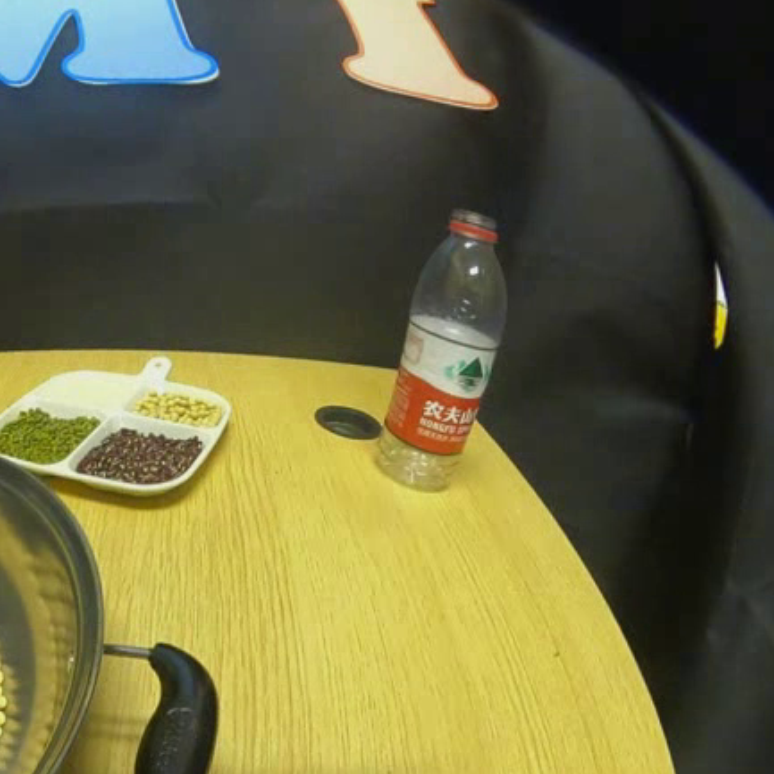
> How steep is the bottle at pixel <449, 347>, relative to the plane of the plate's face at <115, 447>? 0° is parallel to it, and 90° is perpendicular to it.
77°
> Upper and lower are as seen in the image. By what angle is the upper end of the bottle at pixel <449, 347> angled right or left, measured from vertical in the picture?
14° right
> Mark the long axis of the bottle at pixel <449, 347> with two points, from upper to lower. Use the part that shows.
<473, 212> and <405, 483>
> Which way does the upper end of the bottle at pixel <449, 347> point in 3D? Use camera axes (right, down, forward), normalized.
x=0.28, y=-0.94, z=-0.19
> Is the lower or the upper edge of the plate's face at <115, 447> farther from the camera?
the upper edge
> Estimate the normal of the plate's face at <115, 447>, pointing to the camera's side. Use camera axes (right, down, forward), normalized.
x=0.24, y=-0.89, z=-0.39
